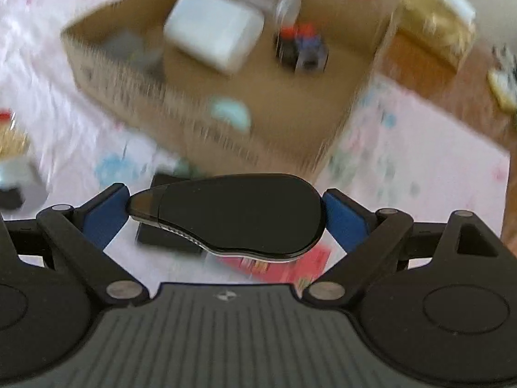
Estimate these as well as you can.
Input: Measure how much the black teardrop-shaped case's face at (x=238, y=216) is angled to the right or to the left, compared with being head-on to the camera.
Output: 4 deg right
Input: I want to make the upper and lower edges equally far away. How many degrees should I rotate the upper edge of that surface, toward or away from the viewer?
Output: Turn it 19 deg toward the viewer
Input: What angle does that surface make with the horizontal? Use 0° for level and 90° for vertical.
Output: 6 deg
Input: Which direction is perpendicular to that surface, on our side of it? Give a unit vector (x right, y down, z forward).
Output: [0.12, -0.38, -0.92]
